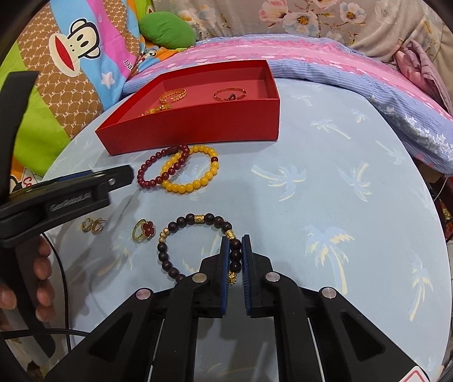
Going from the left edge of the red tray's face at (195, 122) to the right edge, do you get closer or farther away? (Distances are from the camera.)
Closer
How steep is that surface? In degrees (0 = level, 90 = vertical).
89°
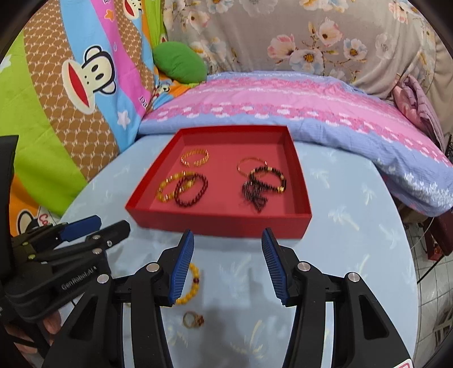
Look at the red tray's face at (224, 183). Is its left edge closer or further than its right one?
Further
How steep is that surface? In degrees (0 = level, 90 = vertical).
1°
